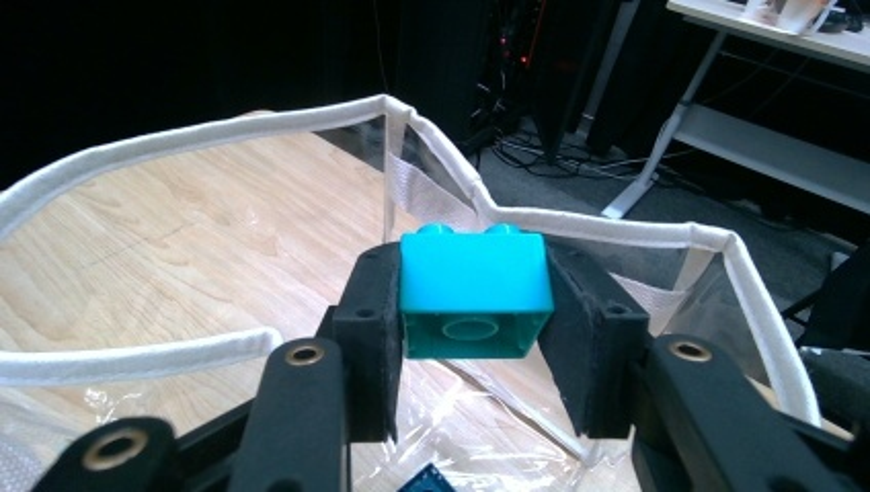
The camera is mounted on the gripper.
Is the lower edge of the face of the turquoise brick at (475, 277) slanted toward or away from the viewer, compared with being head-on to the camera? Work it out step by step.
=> Normal (right, down, forward): [-0.02, -0.48, -0.88]
Result: toward
